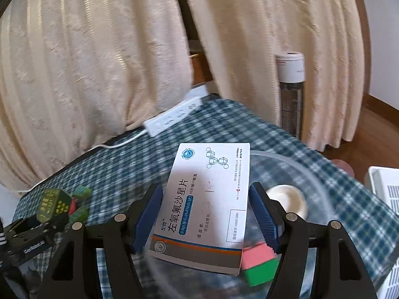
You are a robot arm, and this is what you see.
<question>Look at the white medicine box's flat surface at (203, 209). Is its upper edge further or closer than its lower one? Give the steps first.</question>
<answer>Normal (right, down, forward): (-0.21, -0.61, -0.76)
Result: Further</answer>
